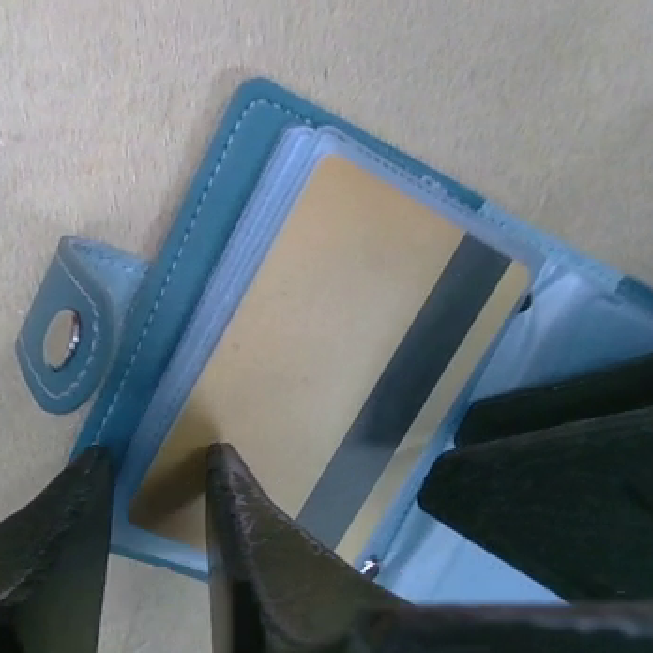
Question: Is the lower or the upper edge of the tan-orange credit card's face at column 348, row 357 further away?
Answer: The lower edge

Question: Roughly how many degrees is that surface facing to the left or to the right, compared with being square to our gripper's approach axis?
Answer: To the right by 15 degrees

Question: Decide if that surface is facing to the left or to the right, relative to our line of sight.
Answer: To the right

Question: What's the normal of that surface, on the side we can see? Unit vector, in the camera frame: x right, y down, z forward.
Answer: [0.39, 0.29, -0.87]

